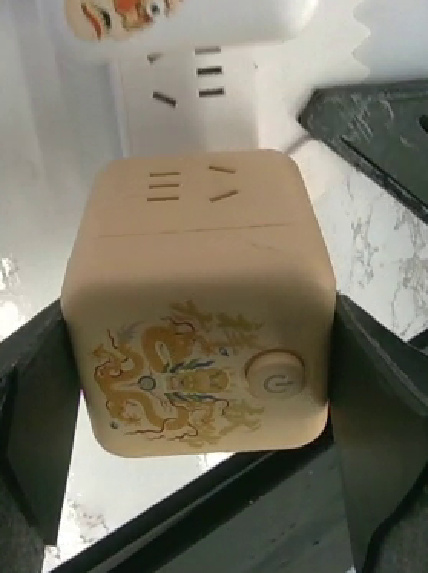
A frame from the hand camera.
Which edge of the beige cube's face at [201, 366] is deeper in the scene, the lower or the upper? lower
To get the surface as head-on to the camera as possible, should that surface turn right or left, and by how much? turn it left by 2 degrees
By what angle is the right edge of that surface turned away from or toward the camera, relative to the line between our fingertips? away by 2 degrees
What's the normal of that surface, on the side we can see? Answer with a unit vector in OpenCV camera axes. x=0.04, y=0.57, z=-0.82
